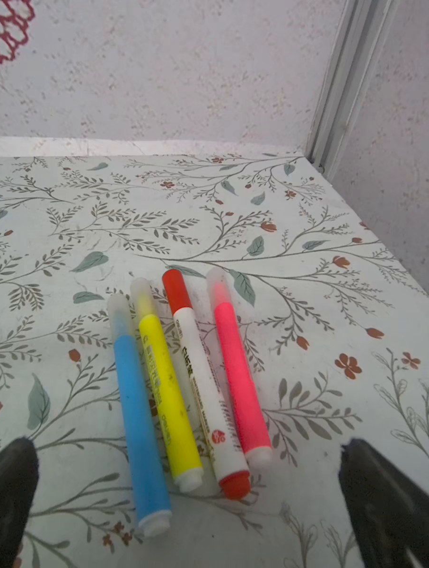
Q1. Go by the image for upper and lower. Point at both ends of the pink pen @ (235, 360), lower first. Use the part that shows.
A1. (261, 466) and (213, 268)

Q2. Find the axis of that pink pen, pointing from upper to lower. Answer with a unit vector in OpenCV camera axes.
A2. (0.17, 0.69, -0.70)

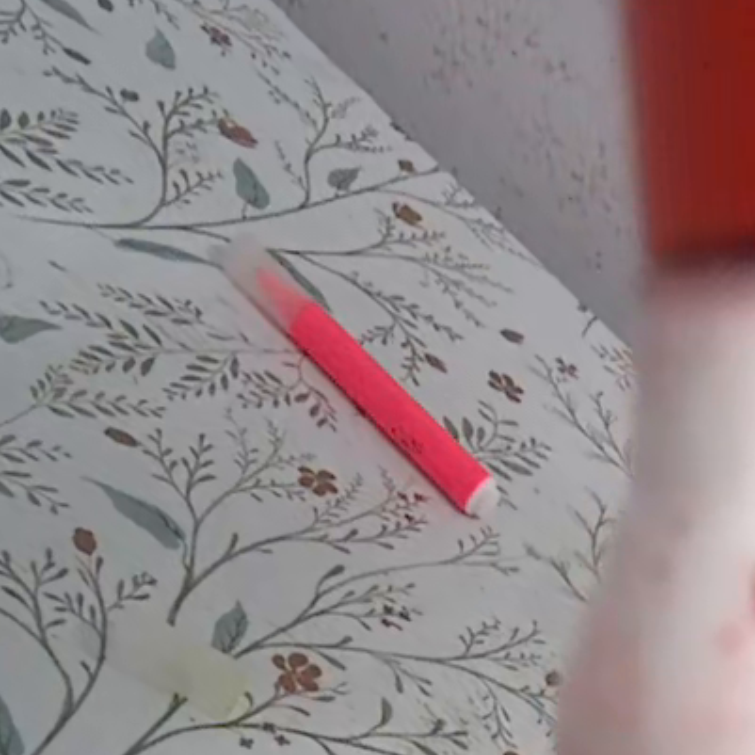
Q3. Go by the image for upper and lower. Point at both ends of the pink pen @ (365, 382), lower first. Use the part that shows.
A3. (489, 506) and (228, 244)

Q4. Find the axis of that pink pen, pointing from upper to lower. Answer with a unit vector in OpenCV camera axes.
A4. (0.65, 0.58, -0.50)

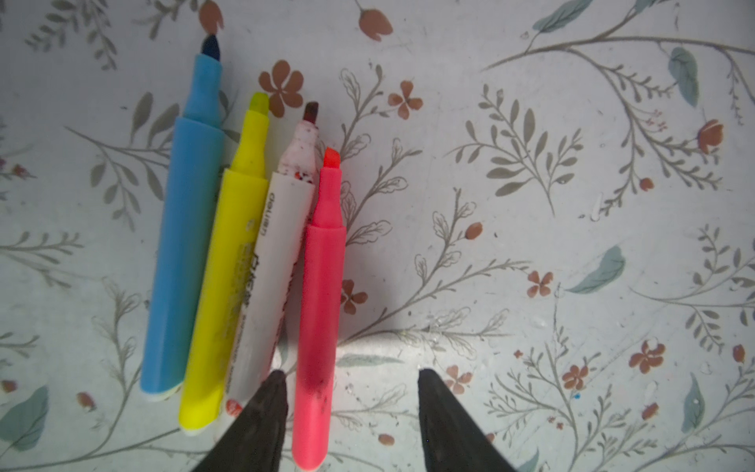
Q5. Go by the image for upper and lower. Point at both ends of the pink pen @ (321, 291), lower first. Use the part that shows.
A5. (307, 470) and (331, 148)

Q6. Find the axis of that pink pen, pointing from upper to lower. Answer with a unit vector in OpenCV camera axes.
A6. (-0.10, 0.98, 0.14)

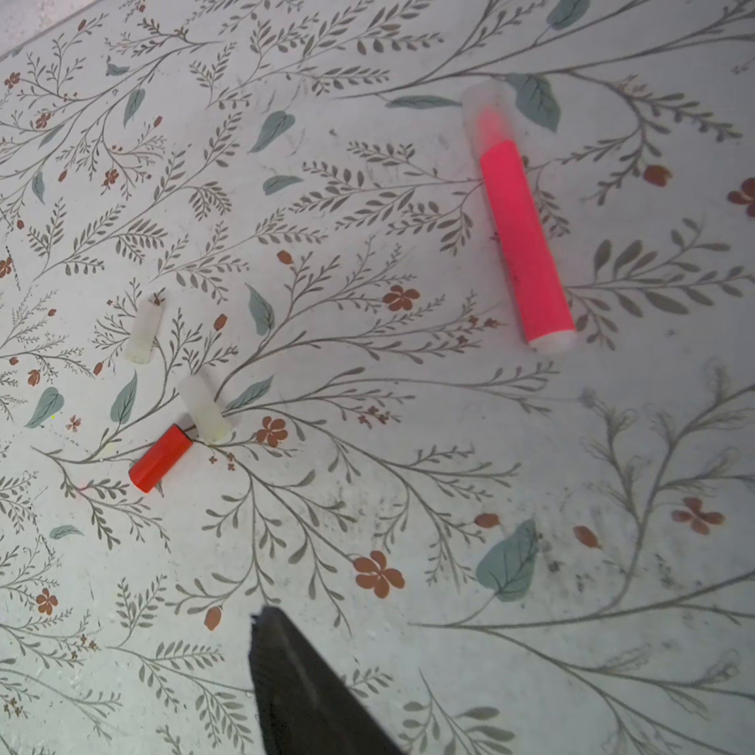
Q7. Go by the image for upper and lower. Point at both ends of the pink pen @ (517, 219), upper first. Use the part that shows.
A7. (478, 82) and (554, 352)

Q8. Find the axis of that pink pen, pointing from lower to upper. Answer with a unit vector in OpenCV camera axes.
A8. (-0.12, -0.94, 0.31)

